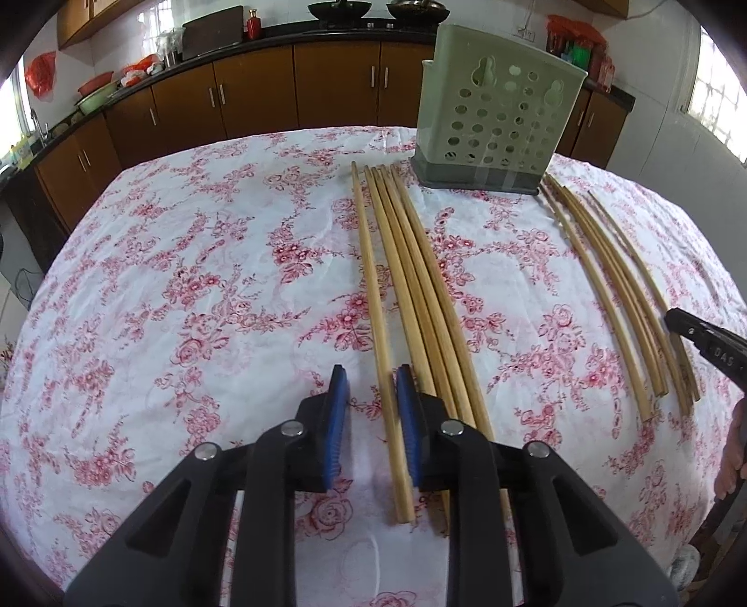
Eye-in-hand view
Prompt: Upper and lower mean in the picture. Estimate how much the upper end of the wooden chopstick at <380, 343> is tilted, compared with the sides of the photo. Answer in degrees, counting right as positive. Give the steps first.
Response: Ends: upper <353, 162>; lower <406, 522>
Result: -8

